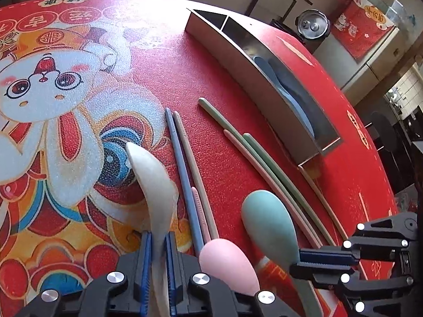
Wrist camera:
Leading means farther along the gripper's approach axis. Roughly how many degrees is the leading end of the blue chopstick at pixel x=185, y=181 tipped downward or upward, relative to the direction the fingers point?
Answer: Up by 53°
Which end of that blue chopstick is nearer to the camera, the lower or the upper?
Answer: Lower
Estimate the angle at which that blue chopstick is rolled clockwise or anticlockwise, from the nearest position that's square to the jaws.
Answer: Anticlockwise by 12°
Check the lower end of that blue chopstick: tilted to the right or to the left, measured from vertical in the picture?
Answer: Right
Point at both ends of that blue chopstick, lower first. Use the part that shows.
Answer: x=200, y=255 and x=167, y=108
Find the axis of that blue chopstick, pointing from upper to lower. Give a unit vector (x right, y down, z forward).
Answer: [0.26, 0.87, -0.41]
